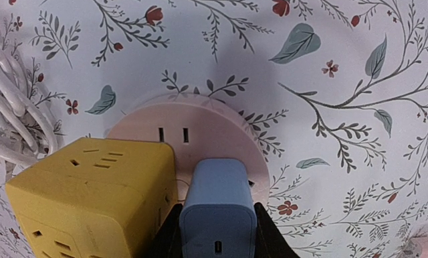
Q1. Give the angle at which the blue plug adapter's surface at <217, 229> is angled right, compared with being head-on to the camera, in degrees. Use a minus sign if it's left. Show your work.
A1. Normal (right, down, forward): [-0.04, 0.23, -0.97]
Result: -2

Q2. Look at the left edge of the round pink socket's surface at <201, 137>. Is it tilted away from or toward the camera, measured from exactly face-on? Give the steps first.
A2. Normal (right, down, forward): [-0.09, 0.30, -0.95]
Result: away

